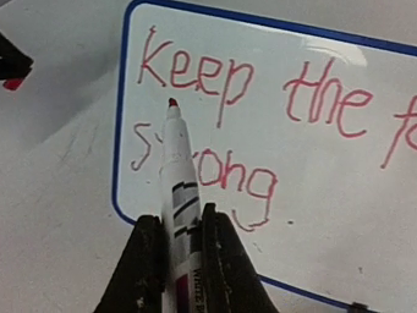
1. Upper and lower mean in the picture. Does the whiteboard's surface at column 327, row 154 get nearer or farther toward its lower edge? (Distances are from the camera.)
farther
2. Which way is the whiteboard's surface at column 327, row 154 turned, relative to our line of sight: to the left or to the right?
to the left
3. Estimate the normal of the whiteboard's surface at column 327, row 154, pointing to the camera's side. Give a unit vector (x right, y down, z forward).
[-0.45, 0.36, -0.82]
